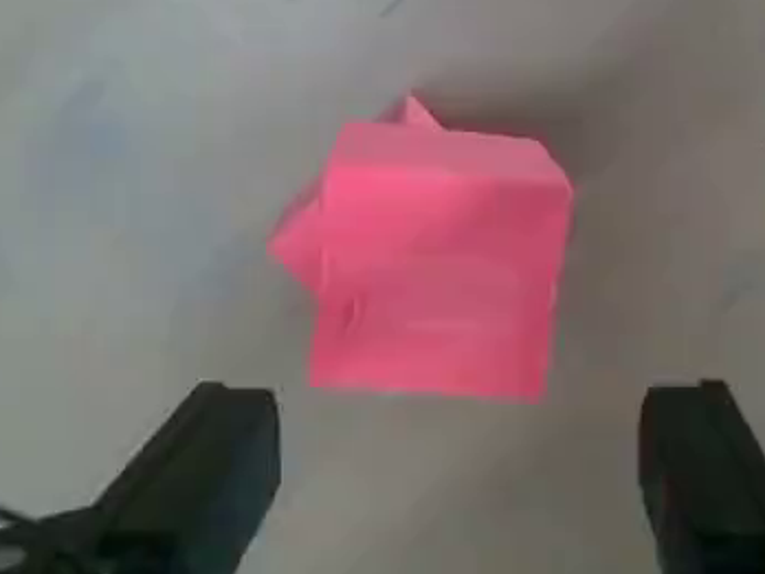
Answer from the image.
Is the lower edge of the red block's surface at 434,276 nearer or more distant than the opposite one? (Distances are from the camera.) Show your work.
Normal (right, down, forward): x=-0.02, y=0.31, z=-0.95
Result: more distant
